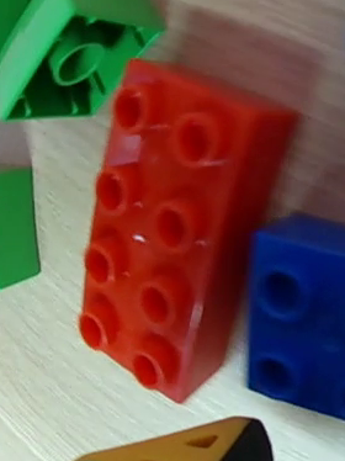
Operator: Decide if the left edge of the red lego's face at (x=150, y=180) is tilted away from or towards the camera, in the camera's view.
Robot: away
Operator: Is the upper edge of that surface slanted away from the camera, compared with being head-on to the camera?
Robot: no
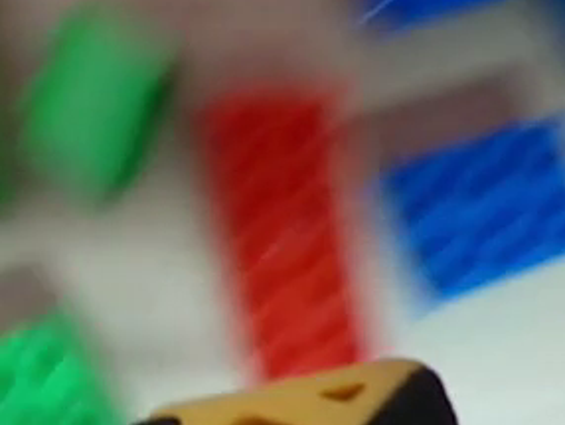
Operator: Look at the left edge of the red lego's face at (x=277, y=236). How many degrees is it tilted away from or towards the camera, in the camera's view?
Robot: 2 deg away
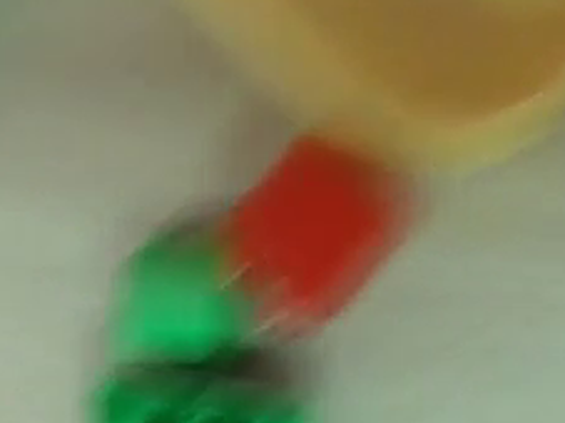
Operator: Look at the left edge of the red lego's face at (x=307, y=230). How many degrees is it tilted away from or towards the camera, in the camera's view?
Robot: 12 deg away
